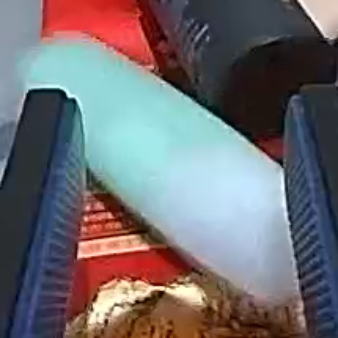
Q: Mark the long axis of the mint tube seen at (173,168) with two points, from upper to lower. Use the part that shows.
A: (47,31) and (303,300)
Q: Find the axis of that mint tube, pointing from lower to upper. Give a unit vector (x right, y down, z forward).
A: (-0.55, -0.59, 0.59)
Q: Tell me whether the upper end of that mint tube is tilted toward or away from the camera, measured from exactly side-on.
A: Away.
